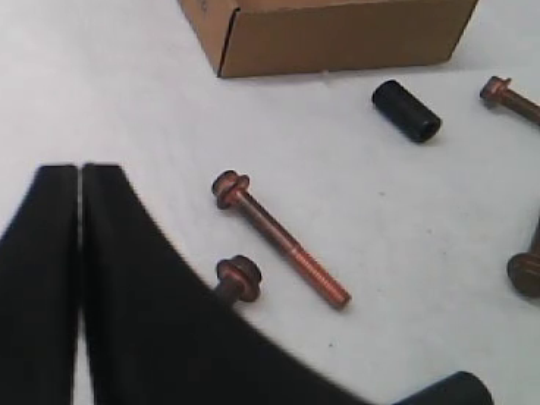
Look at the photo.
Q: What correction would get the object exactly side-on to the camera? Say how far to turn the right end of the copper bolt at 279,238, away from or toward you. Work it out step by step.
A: Ends: right 345,304; left 218,177
Axis, left to right (right, down, forward): (0.69, 0.67, -0.27)
Result: turn it 13 deg away from me
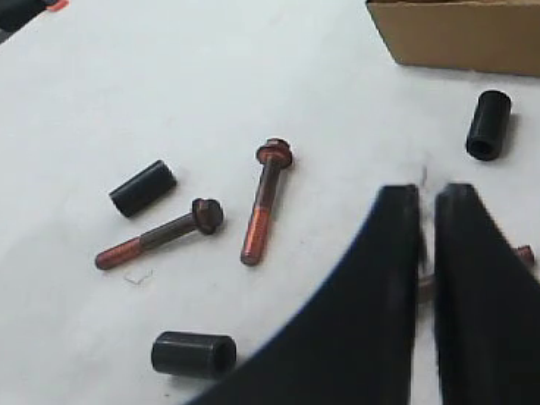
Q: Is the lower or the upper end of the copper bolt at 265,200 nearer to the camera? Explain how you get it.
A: Ends: lower 250,265; upper 278,138
Axis, upper to lower (right, down, forward): (-0.15, 0.79, -0.60)
Result: the lower end
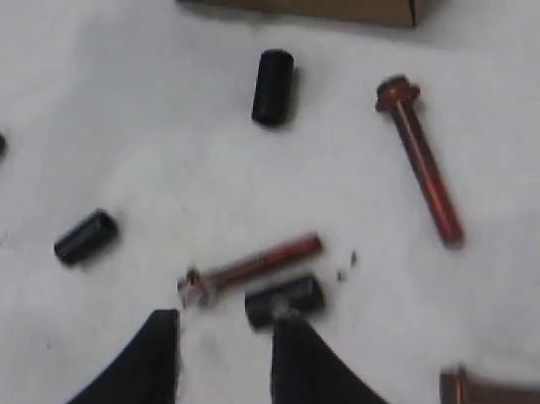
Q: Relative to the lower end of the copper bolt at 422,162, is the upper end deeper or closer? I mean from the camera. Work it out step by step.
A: Ends: upper 389,78; lower 457,247
Axis, lower to upper (right, down, forward): (-0.26, -0.91, 0.31)
Result: deeper
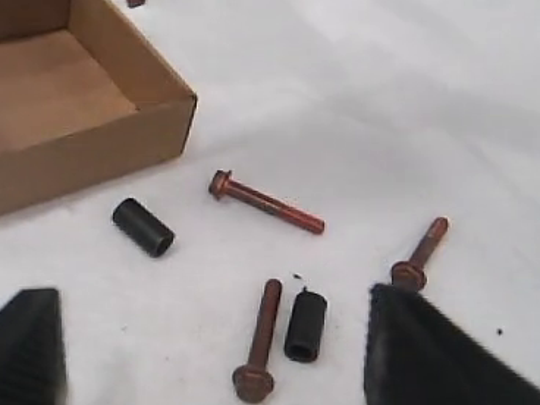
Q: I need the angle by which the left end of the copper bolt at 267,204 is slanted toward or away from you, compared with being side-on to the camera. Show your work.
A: Ends: left 212,179; right 324,229
Axis, right to left (right, down, forward): (-0.91, -0.40, -0.04)
Result: 2 deg toward me
